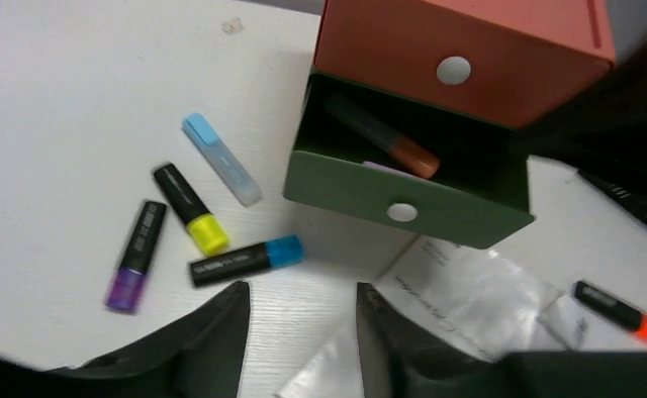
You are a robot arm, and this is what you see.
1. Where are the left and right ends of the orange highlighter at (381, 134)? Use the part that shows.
(326, 97) and (435, 171)
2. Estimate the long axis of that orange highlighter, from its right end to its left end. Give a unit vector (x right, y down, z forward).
x=-0.80, y=-0.57, z=0.18
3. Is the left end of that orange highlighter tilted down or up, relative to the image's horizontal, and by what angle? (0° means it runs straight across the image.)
34 deg up.
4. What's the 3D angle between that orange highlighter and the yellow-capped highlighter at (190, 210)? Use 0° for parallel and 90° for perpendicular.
17 deg.
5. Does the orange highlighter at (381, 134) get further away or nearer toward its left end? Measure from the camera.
Further away.
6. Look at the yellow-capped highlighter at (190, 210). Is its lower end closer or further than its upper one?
Closer.
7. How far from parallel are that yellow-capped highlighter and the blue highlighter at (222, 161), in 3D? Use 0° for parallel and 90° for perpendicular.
7 deg.
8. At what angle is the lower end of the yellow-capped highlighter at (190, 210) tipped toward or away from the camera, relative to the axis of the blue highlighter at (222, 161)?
7 deg toward the camera.
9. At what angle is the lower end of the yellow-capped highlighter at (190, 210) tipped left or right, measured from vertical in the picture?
34 deg right.
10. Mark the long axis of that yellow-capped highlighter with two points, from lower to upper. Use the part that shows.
(218, 251) and (160, 166)
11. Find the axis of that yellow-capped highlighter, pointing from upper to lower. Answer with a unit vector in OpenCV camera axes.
x=0.60, y=0.74, z=-0.31
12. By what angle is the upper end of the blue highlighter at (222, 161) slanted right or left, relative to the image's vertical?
38 deg left.
